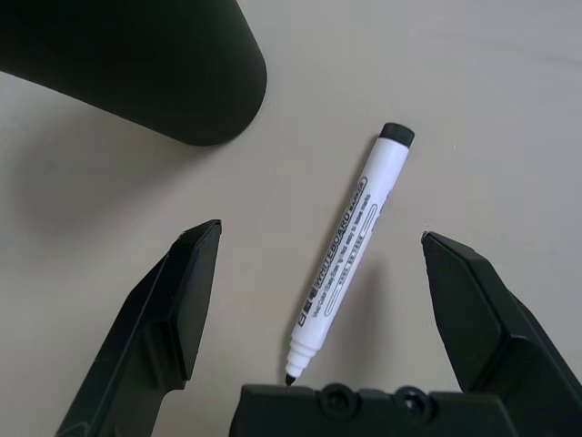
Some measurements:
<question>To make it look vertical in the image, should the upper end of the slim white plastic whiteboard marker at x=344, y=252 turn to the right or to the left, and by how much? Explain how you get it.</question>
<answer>Ends: upper x=400, y=125; lower x=287, y=382
Result: Turn it 24° left.</answer>
